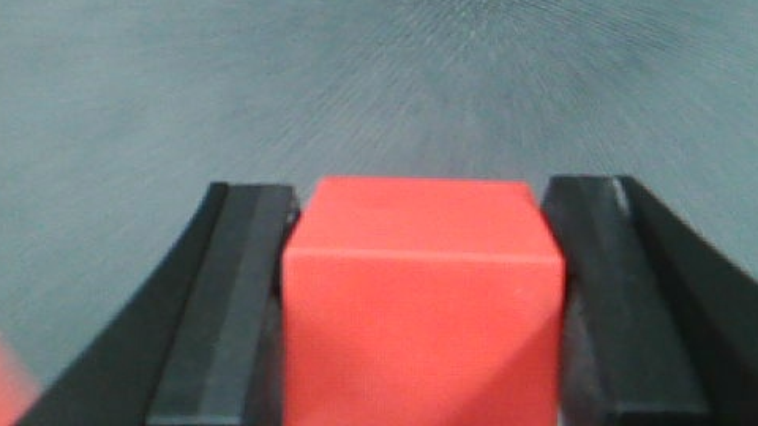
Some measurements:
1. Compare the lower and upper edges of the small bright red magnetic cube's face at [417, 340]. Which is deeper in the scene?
the lower edge
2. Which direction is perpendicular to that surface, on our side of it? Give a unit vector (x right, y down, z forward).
[-0.03, 0.43, -0.90]
